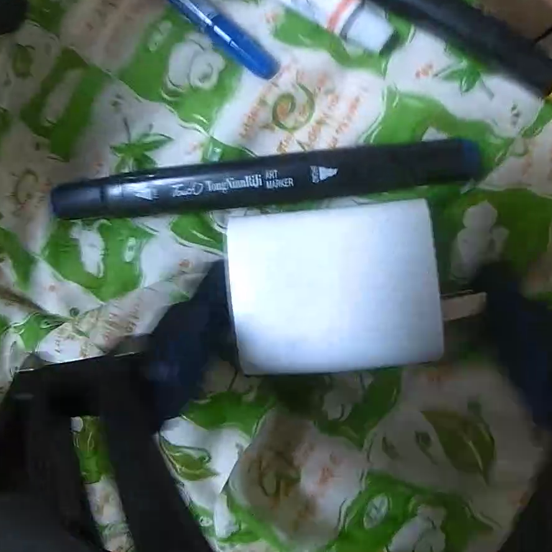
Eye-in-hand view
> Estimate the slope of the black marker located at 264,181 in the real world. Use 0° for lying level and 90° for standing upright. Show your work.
Ends: left 51,202; right 481,158
Axis, right to left (right, down, forward): [-0.98, 0.08, 0.20]
Up: [-0.23, 0.17, -0.96]
Result: 3 deg
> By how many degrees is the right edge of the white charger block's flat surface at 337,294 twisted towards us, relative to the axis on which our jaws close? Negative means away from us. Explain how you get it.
Normal (right, down, forward): [-0.21, 0.06, -0.98]
Line between the fingertips: [0.98, 0.03, -0.20]
Result: 0
